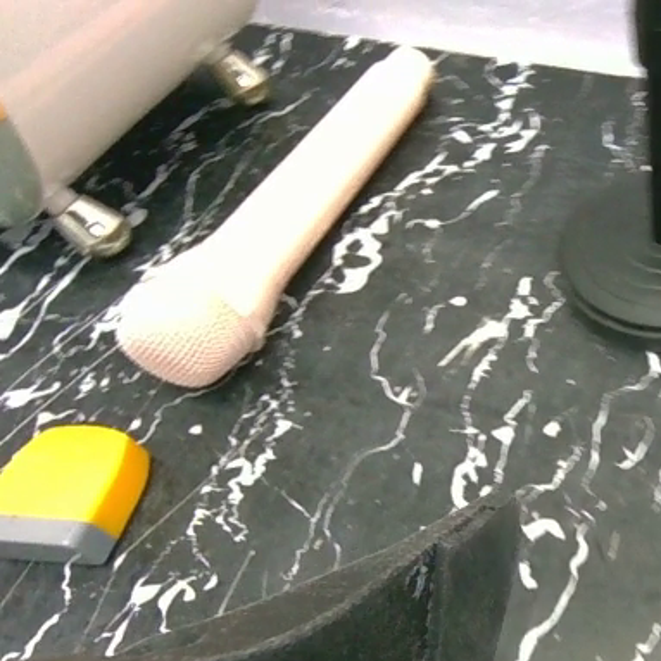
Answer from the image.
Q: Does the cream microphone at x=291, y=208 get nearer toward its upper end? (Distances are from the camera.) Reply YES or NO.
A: NO
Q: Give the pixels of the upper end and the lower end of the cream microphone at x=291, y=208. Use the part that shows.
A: x=426, y=56 and x=147, y=372
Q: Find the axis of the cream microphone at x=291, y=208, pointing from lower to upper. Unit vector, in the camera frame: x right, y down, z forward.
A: x=0.47, y=-0.72, z=0.52
